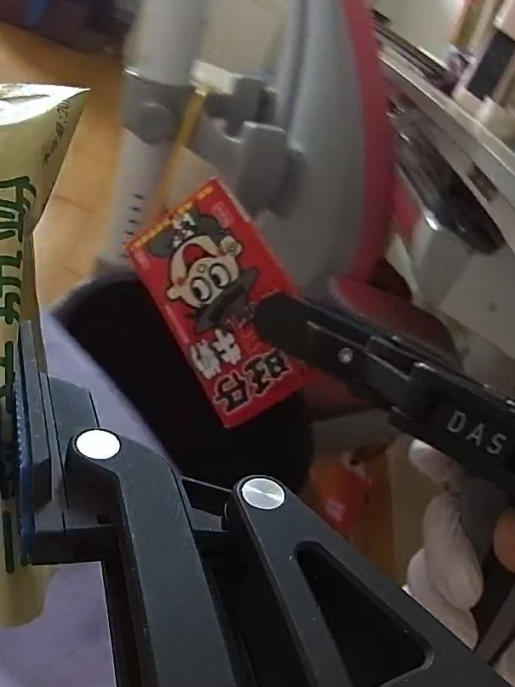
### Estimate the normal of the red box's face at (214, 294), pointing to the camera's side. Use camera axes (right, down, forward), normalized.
x=-0.05, y=0.10, z=-0.99

